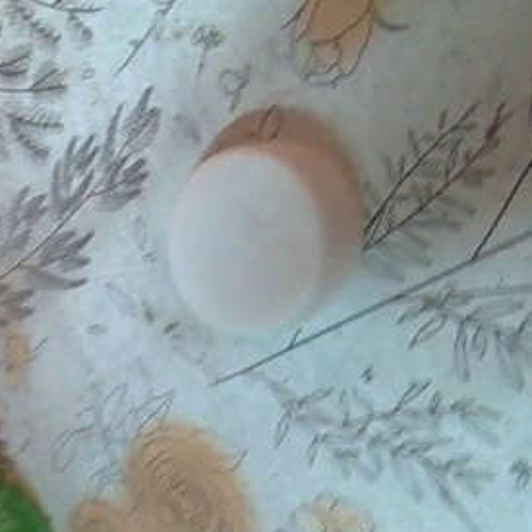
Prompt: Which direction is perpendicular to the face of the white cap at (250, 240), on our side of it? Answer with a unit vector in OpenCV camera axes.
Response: (-0.59, 0.13, -0.80)

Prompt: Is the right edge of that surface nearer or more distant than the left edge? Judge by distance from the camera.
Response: nearer

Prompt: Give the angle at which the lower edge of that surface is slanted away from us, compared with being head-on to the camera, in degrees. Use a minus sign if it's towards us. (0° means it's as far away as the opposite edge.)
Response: 8

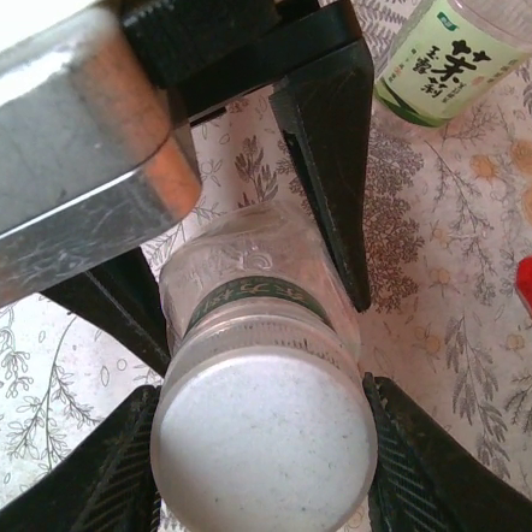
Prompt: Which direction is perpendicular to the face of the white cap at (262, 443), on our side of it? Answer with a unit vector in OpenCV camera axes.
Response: (0.04, 0.15, -0.99)

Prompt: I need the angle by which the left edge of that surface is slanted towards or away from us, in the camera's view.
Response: towards by 2 degrees

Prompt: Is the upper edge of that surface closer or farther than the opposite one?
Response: closer

